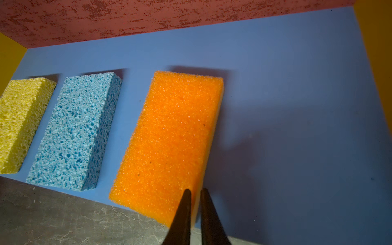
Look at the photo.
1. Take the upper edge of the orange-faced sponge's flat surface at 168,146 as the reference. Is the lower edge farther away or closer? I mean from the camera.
closer
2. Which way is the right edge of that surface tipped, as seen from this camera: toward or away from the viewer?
toward
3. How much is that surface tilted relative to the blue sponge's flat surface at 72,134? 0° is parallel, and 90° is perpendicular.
2 degrees
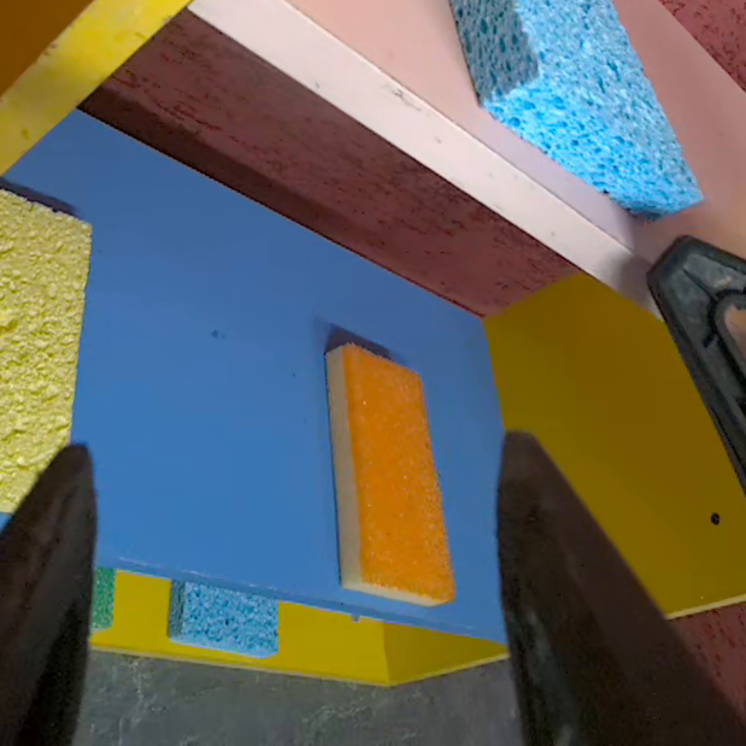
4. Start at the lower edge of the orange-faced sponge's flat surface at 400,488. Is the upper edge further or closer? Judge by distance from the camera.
further
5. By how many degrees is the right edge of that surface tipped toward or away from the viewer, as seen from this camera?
50 degrees away
